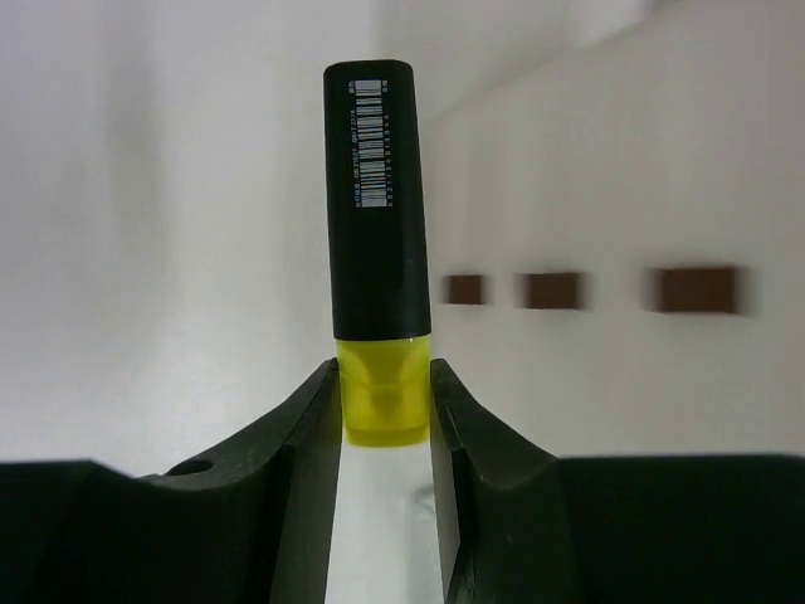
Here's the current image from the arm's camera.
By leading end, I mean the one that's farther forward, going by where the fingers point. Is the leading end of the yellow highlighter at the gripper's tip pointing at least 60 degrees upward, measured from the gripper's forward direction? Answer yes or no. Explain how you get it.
Ends: upper (369, 61); lower (384, 446)
Axis, lower to upper (right, down, forward): (-0.04, -1.00, -0.06)
Fingers: (0.00, -0.76, 0.65)
Result: no
